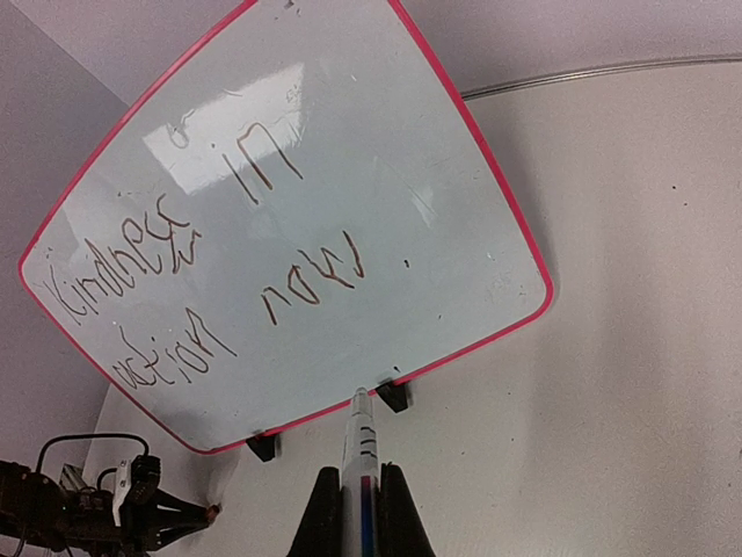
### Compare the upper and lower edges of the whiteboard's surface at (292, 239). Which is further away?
lower

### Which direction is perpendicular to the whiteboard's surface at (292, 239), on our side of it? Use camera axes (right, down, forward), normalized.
(-0.03, 0.52, -0.85)

